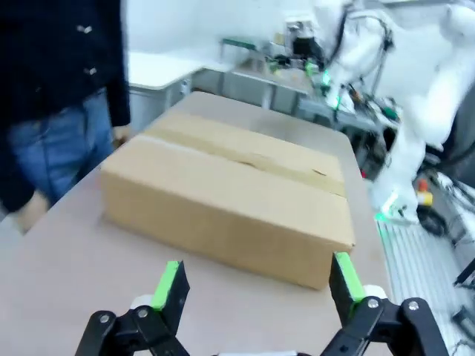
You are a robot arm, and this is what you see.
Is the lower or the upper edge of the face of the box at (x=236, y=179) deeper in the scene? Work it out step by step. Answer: Normal (right, down, forward): [0.20, -0.80, -0.56]
Result: the upper edge
